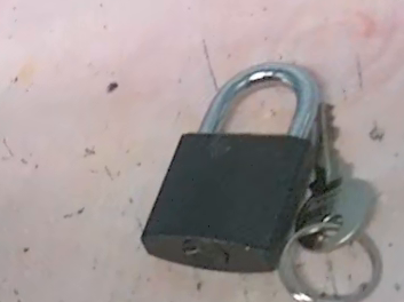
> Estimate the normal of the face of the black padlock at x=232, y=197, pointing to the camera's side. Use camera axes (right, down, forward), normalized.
(-0.26, -0.60, -0.75)
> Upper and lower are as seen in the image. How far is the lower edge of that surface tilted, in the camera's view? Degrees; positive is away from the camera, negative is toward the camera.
-36
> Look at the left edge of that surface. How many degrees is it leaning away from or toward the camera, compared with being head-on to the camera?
Away from the camera by 16°.
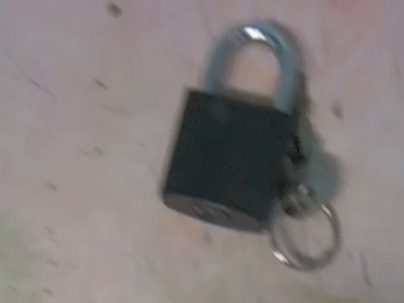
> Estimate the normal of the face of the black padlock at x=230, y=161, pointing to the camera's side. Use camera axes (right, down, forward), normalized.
(-0.20, -0.45, -0.87)
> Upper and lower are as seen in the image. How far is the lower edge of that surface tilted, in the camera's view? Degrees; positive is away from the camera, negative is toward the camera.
-27
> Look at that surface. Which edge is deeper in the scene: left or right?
The left edge.
